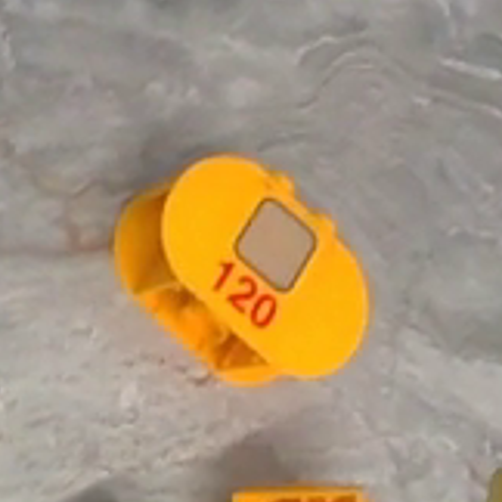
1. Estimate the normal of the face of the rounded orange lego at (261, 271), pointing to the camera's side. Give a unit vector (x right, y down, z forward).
[0.47, -0.15, -0.87]
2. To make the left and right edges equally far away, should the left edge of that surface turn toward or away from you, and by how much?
turn it away from me by 29°
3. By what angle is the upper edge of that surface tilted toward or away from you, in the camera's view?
away by 9°
